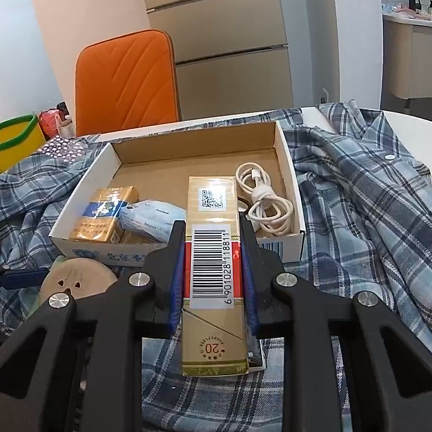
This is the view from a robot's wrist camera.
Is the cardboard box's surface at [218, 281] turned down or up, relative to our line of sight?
Up

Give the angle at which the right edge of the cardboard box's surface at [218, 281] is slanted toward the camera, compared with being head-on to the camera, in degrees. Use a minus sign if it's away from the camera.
-2

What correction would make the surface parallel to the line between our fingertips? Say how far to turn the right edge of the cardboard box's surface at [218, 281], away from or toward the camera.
0°

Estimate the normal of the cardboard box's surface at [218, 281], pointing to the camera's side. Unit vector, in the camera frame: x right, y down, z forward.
[0.02, -0.53, -0.85]

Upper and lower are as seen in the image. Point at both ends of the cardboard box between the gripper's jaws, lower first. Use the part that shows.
[217, 376] and [210, 176]

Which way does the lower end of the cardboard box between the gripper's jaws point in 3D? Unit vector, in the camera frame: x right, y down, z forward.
[0.04, 0.85, -0.53]

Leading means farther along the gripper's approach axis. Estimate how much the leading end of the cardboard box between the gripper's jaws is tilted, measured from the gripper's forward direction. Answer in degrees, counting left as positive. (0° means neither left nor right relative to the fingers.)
2

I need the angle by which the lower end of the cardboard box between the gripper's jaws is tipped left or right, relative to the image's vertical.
2° right

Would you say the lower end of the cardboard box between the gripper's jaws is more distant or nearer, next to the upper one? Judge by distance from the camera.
Nearer

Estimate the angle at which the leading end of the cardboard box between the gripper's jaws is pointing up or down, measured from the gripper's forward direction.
31° up

